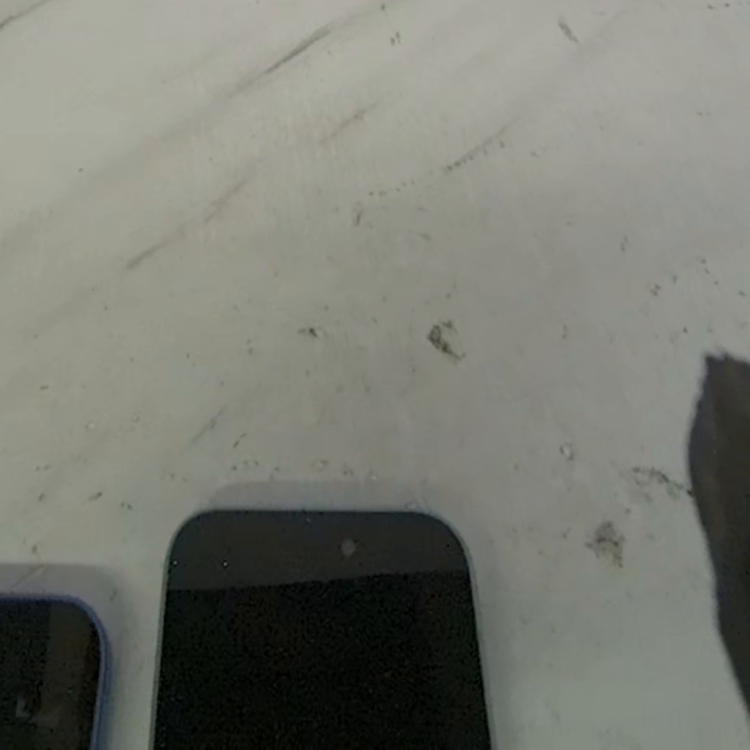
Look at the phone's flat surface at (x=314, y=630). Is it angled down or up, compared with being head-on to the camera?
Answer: up
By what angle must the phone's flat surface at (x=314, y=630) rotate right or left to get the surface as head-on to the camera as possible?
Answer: turn it 4 degrees right
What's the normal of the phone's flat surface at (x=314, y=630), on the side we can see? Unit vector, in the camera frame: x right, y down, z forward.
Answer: [-0.02, -0.45, -0.89]
